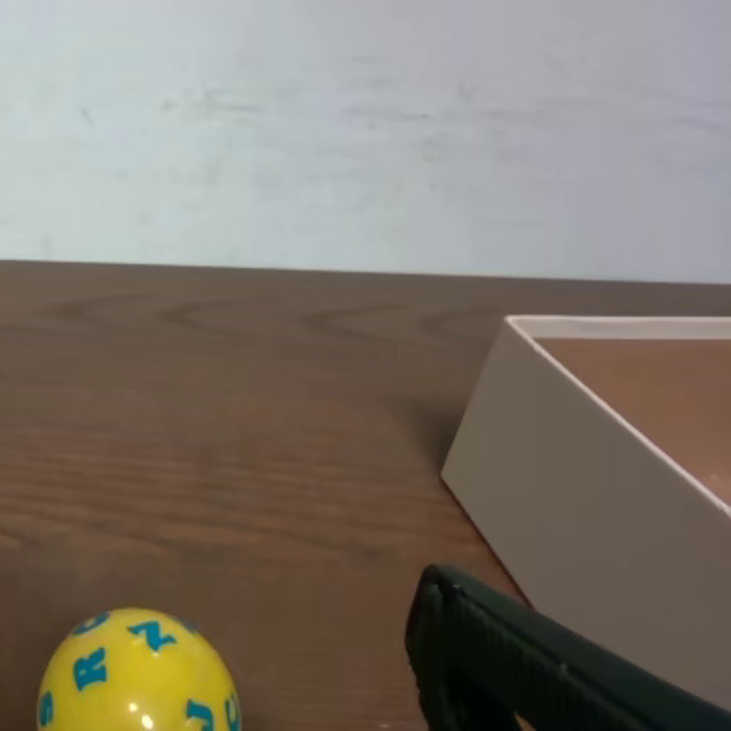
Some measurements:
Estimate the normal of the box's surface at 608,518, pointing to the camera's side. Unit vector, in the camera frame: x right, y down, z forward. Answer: (-0.89, 0.01, -0.45)
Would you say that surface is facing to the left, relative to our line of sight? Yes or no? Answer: Yes.
